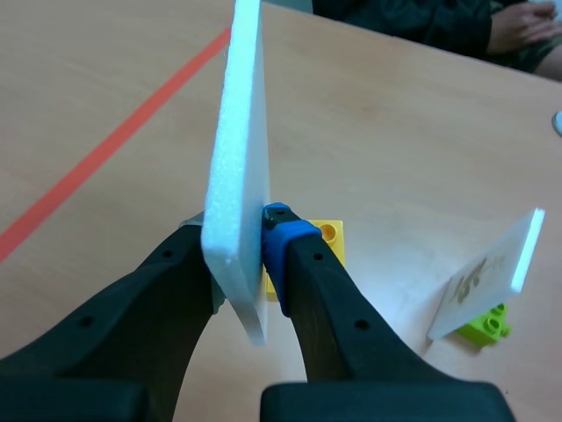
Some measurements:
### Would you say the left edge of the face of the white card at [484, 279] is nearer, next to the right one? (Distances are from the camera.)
No.

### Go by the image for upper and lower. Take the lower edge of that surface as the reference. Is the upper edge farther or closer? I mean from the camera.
Farther.

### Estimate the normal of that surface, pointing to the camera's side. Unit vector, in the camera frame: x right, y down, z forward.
(-0.82, -0.51, 0.26)

